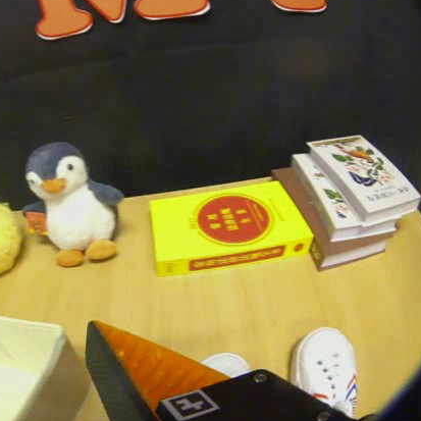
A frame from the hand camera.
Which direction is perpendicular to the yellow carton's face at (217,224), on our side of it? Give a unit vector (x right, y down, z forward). (0.00, -0.78, -0.62)
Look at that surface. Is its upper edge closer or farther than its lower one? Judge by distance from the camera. farther
